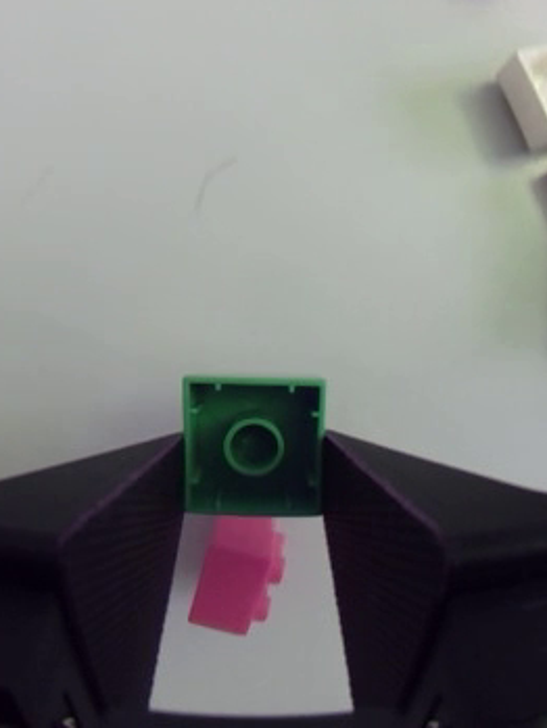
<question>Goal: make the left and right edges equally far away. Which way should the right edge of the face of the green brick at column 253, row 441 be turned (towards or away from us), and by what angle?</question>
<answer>Turn it 7 degrees away from us.</answer>
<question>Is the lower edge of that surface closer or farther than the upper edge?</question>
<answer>Farther.</answer>
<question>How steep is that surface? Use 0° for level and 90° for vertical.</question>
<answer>3 degrees.</answer>
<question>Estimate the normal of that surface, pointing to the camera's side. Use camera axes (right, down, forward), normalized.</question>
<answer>[-0.07, 0.12, -0.99]</answer>
